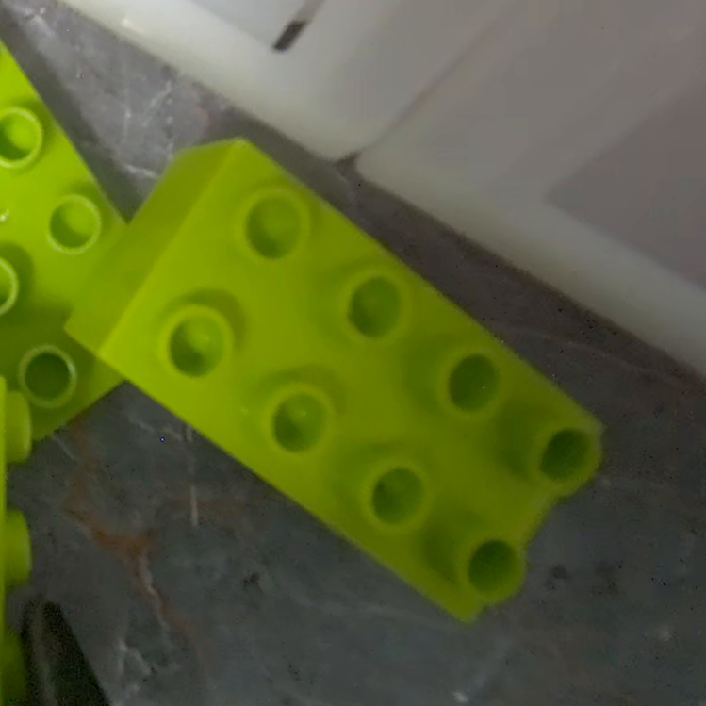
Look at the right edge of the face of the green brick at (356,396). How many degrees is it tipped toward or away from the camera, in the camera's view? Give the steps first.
Normal (right, down, forward): [0.54, 0.18, -0.82]
Result: 34 degrees away
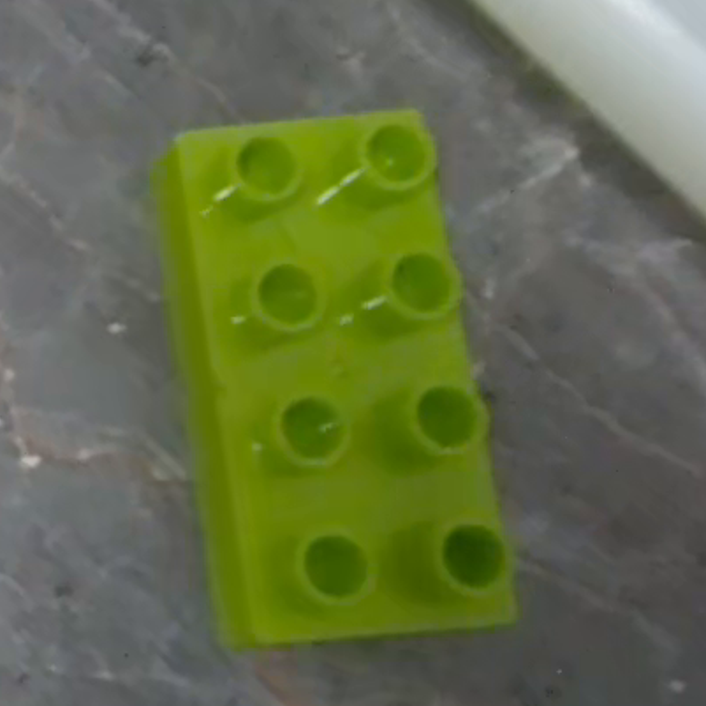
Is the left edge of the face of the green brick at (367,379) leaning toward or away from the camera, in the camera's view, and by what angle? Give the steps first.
Normal (right, down, forward): [0.47, -0.27, -0.84]
Result: 30 degrees toward
